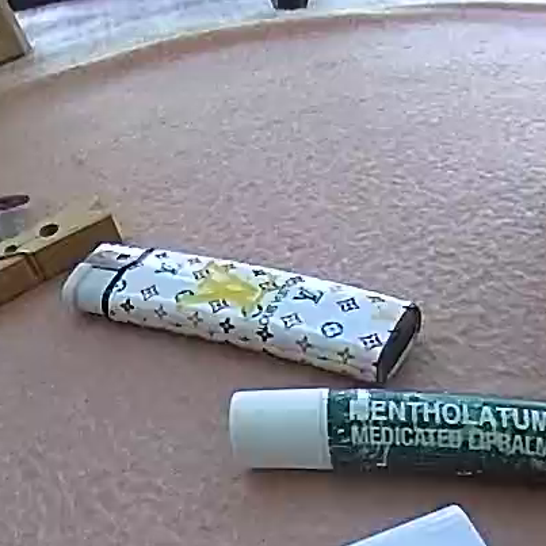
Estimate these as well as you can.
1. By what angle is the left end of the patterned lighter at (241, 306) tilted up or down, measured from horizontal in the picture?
Up by 13°
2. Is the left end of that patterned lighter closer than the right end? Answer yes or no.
No
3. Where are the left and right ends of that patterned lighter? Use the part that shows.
(65, 273) and (414, 356)
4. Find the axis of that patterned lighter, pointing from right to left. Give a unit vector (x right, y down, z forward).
x=-0.86, y=-0.18, z=0.47
